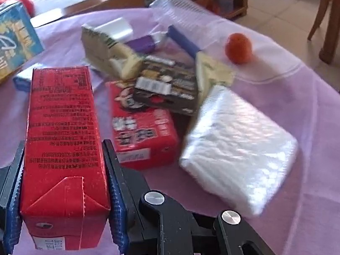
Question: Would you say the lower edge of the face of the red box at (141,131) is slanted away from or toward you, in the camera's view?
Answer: toward me

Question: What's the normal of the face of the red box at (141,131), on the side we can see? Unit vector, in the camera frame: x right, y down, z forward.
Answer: x=0.02, y=-0.69, z=-0.73

